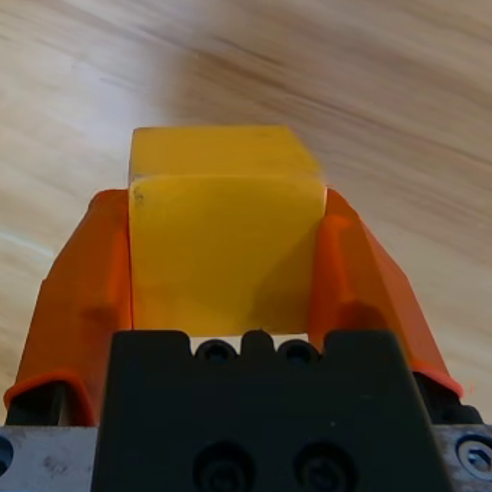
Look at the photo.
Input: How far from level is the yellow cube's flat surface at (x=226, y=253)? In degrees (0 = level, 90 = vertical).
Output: 5 degrees
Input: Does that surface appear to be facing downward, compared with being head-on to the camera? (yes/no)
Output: yes
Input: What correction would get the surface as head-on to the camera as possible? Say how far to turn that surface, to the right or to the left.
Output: turn it left by 7 degrees
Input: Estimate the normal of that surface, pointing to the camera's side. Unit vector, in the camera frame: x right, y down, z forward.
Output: x=0.14, y=0.48, z=-0.87
